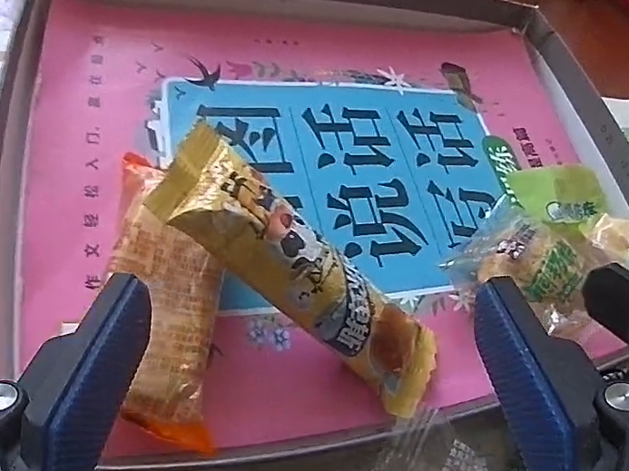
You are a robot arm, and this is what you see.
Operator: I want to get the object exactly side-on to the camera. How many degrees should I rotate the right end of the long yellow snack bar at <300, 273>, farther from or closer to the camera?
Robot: turn it closer to the camera by 18 deg
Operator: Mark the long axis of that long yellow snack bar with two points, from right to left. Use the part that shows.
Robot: <434, 390> and <170, 150>
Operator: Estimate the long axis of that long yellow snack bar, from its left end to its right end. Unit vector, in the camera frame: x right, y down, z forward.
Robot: (0.70, 0.67, 0.25)
